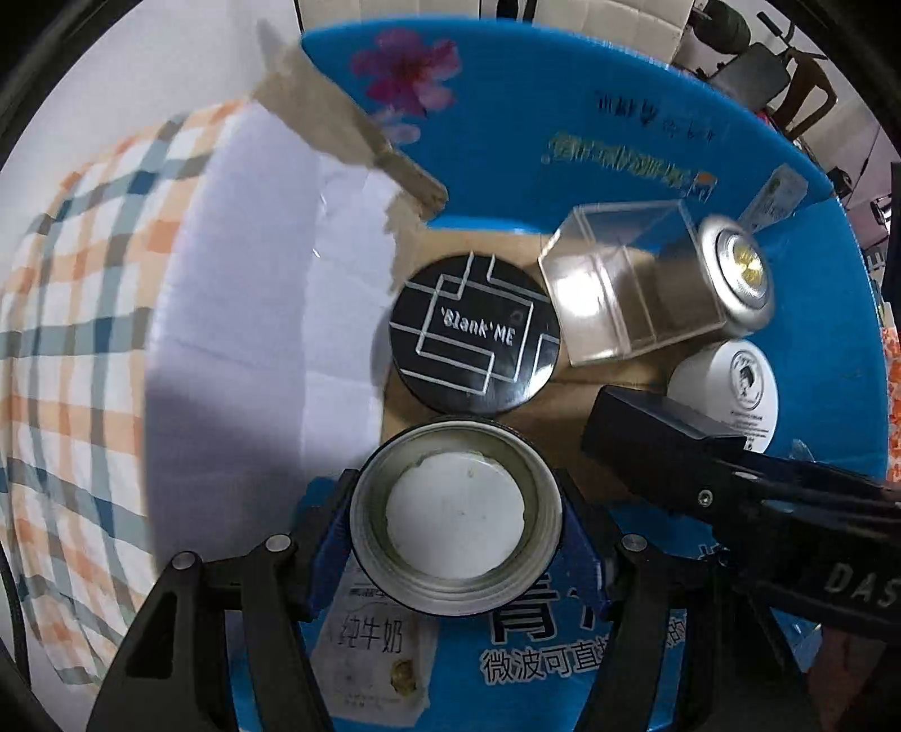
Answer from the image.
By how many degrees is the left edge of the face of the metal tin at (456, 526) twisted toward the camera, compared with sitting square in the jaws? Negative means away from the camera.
-3
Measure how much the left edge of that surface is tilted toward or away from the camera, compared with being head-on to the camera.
away by 1 degree
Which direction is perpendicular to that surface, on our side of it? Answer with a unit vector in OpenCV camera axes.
[-0.04, -0.29, -0.96]
